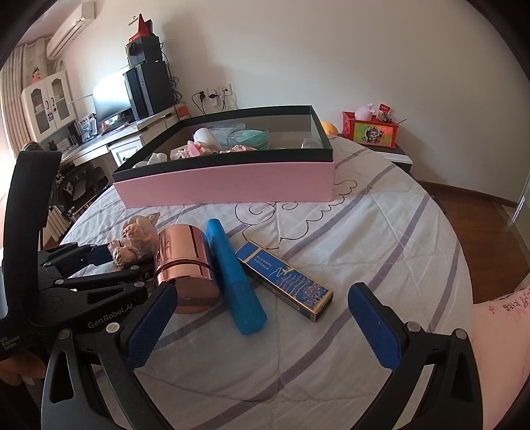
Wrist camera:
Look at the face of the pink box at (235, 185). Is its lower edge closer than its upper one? no
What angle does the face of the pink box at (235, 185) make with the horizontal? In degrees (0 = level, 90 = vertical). 88°
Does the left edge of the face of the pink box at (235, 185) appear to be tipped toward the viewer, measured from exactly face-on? no
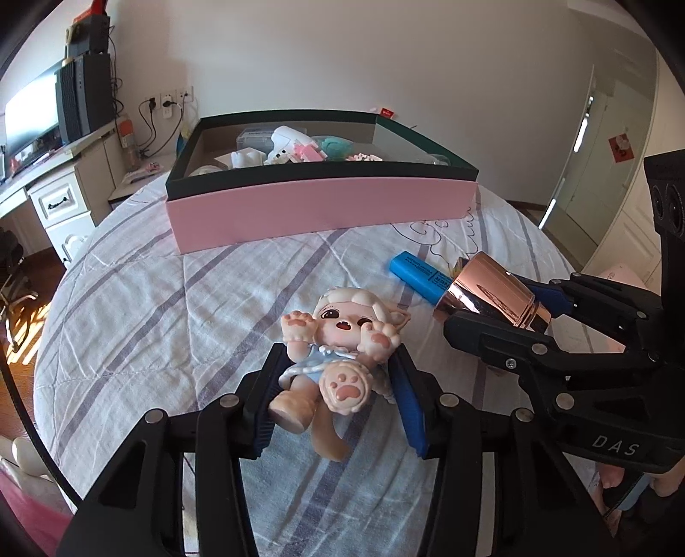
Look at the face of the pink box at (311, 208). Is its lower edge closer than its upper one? no
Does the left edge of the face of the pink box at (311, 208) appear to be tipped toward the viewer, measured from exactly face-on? yes
